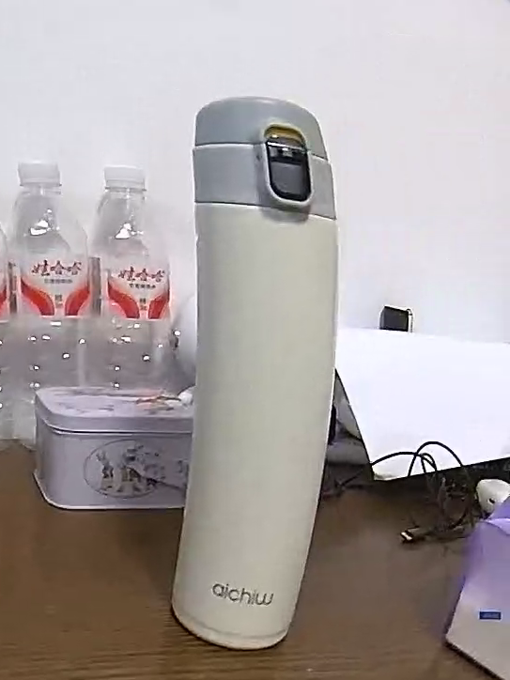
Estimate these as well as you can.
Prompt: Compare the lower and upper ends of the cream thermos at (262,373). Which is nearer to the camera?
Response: Upper

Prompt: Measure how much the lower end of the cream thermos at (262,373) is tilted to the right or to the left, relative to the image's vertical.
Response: 3 deg left

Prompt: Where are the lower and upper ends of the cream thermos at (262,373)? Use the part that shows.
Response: (224,647) and (250,96)

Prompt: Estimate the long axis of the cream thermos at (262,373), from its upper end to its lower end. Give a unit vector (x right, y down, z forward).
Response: x=-0.08, y=0.98, z=0.15

